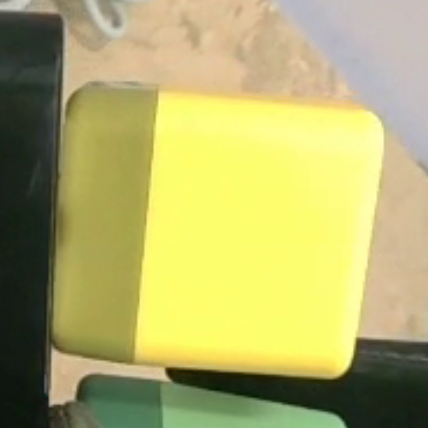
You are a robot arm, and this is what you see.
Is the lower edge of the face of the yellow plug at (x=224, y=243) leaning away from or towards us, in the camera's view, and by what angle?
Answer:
9 degrees away
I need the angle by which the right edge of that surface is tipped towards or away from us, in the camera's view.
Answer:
13 degrees away
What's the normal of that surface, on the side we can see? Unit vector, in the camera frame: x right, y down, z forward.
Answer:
(0.20, 0.13, -0.97)
